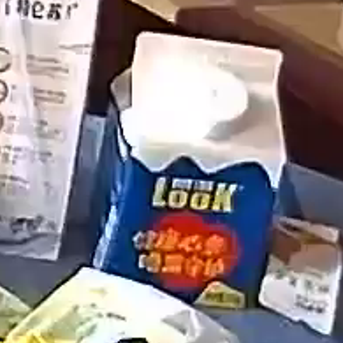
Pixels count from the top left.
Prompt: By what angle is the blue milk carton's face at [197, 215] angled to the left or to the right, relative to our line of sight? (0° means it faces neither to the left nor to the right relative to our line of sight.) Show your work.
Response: Normal (right, down, forward): (0.21, 0.42, -0.89)
Result: 15 degrees right

